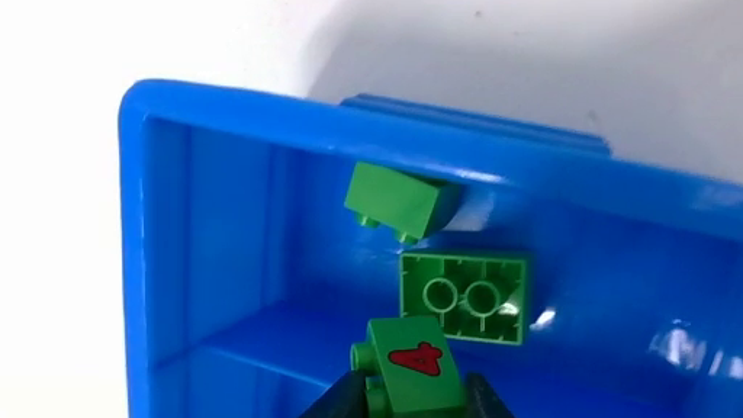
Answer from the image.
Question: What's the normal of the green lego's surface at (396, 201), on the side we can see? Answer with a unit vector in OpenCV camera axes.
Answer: (-0.37, 0.11, -0.92)

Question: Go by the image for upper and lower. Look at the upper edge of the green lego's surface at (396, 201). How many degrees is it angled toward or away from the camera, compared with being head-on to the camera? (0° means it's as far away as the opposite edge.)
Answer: toward the camera by 6°

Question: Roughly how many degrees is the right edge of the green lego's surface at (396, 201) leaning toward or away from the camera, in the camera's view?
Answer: toward the camera by 19°

